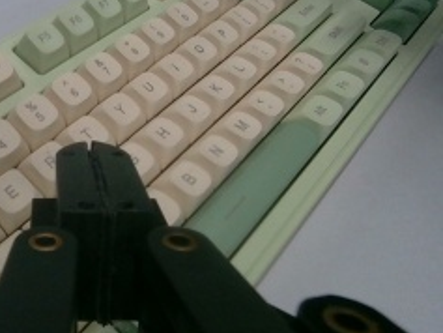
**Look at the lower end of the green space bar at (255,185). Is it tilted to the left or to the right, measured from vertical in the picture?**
To the left.

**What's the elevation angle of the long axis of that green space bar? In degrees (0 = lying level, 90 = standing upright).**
0°.

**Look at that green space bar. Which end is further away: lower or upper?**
The upper end.

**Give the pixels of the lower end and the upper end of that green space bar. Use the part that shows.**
(207,242) and (307,122)

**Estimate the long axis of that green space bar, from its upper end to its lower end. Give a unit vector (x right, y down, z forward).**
x=-0.49, y=0.56, z=-0.67

